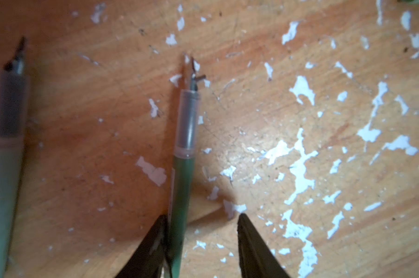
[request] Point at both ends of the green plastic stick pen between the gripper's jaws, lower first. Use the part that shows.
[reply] [172, 277] and [194, 58]
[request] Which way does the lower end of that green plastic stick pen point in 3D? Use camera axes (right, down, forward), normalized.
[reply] x=-0.13, y=0.97, z=0.19
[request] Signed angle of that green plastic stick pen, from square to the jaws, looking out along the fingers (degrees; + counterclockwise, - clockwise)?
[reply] -7
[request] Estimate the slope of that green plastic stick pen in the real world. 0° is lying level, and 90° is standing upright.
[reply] 3 deg
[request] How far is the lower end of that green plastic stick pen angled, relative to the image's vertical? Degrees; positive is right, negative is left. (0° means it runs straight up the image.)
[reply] -6
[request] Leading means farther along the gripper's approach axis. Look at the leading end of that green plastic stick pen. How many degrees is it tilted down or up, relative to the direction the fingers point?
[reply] 73 deg up
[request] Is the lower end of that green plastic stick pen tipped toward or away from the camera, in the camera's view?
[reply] away from the camera
